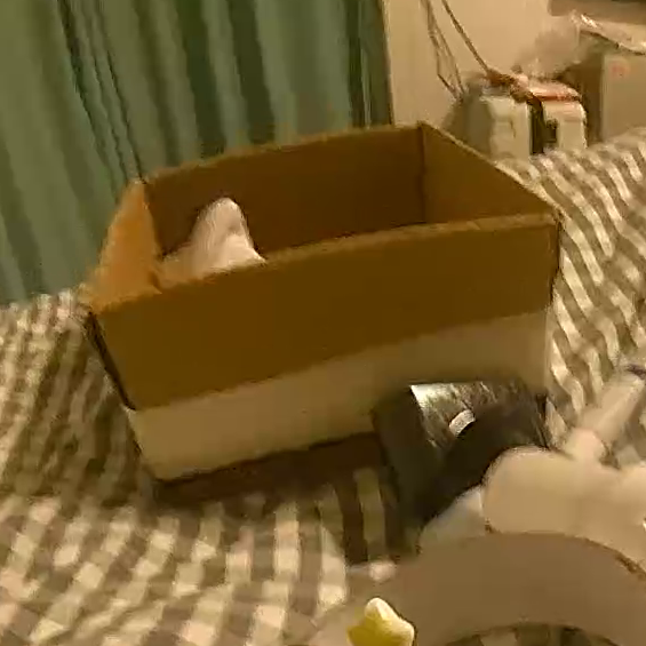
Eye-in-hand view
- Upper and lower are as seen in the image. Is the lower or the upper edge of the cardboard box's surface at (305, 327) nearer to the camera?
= The upper edge.
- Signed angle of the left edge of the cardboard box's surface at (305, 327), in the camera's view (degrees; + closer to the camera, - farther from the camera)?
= 5
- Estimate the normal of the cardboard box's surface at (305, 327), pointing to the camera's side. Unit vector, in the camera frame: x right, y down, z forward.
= (0.10, 0.42, -0.90)
